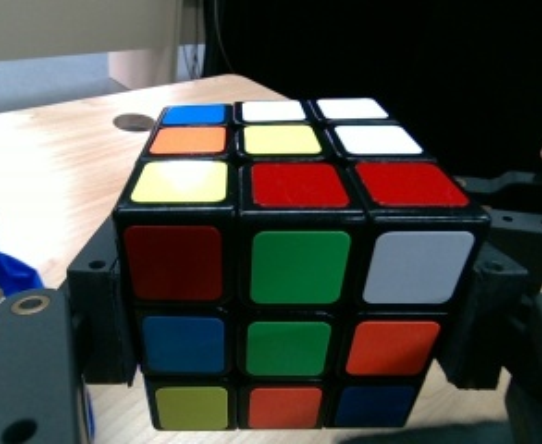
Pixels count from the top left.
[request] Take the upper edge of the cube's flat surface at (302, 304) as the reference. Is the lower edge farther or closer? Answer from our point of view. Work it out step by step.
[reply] Normal (right, down, forward): (0.05, 0.49, -0.87)
Result: Farther
